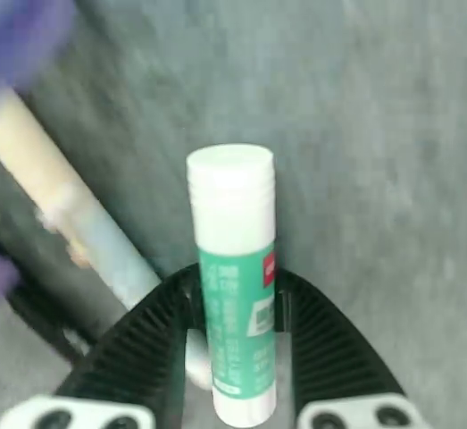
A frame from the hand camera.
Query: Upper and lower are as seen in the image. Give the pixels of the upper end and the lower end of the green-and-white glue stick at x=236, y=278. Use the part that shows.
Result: x=228, y=144 and x=245, y=427
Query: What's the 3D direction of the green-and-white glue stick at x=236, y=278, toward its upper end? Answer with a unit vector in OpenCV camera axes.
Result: x=-0.05, y=-0.89, z=-0.46
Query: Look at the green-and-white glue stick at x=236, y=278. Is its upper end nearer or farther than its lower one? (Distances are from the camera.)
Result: Nearer
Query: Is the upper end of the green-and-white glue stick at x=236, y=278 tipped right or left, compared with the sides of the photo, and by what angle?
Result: Left by 3 degrees
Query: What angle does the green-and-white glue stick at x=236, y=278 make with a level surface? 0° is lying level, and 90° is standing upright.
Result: 3 degrees
